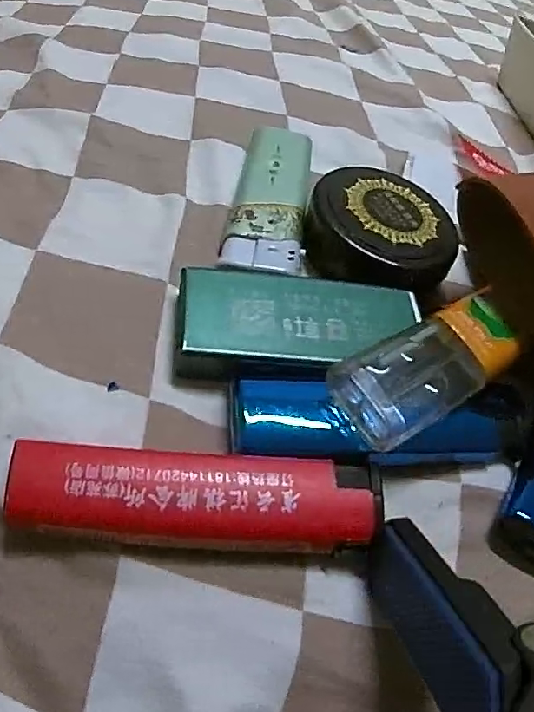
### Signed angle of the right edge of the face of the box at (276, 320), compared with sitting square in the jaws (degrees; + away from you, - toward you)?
-3

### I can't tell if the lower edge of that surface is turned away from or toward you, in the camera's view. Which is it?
Toward.

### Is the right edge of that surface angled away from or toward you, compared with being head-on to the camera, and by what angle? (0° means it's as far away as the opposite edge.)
13 degrees away.

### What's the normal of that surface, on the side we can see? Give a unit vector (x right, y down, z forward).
[0.17, -0.55, -0.82]

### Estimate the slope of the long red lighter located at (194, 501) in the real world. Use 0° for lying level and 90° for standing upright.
1 degree.

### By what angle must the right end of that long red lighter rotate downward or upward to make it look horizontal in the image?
Turn it 4 degrees up.

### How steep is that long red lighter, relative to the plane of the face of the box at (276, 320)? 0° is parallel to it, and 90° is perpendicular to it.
1 degree.

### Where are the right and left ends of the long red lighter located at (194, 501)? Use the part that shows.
(382, 508) and (5, 484)

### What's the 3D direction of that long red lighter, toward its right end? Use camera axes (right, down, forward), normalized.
[0.98, 0.07, 0.18]

